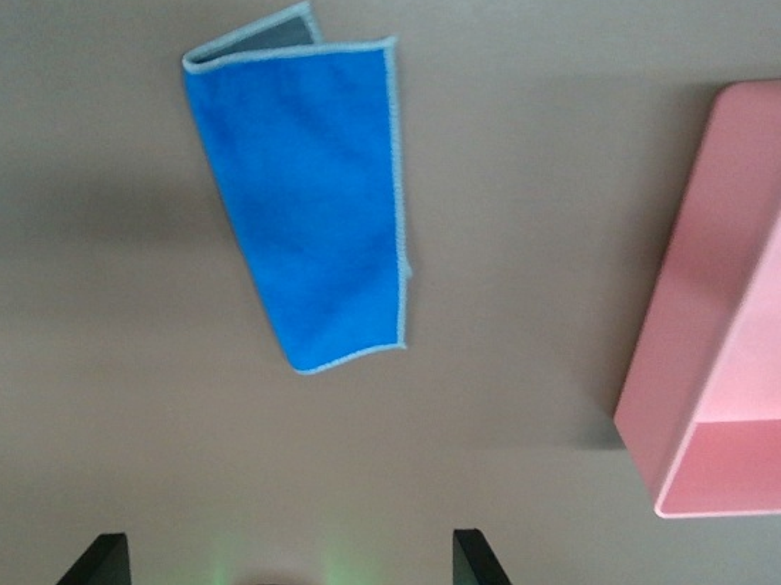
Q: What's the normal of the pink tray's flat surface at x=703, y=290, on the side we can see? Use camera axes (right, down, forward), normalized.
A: [-1.00, 0.00, -0.03]
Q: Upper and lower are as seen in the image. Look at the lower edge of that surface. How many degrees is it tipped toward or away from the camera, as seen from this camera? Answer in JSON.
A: {"direction": "toward", "degrees": 2}
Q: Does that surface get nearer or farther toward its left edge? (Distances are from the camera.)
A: Farther.
